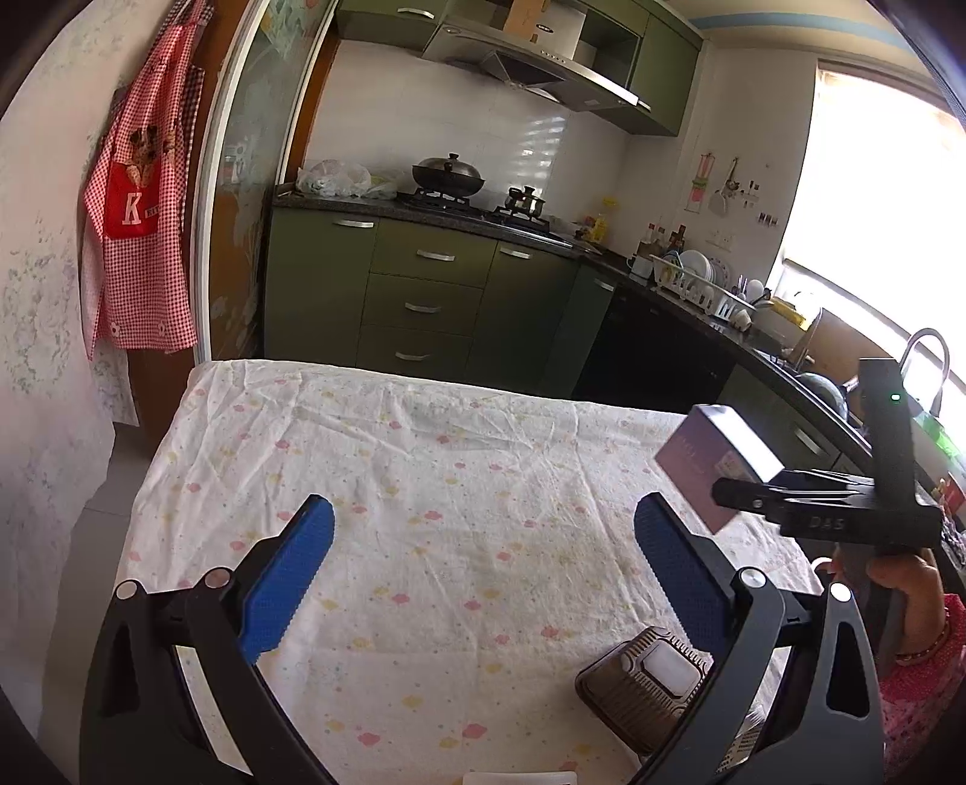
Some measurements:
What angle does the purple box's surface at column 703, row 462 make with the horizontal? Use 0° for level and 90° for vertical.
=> 82°
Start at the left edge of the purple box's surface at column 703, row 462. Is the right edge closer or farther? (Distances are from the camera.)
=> closer
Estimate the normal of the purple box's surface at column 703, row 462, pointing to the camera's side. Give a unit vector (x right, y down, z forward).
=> x=-0.79, y=-0.07, z=-0.61
